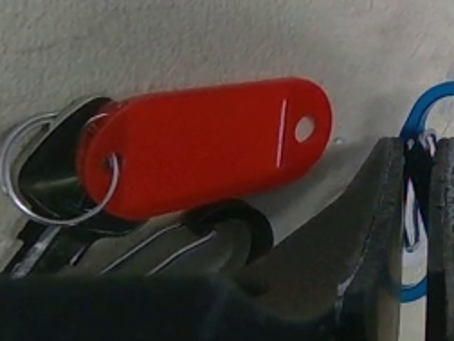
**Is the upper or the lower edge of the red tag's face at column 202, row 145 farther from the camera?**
the lower edge

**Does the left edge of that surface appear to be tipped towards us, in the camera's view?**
yes

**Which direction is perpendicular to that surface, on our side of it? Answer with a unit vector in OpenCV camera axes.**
x=0.54, y=0.29, z=-0.79

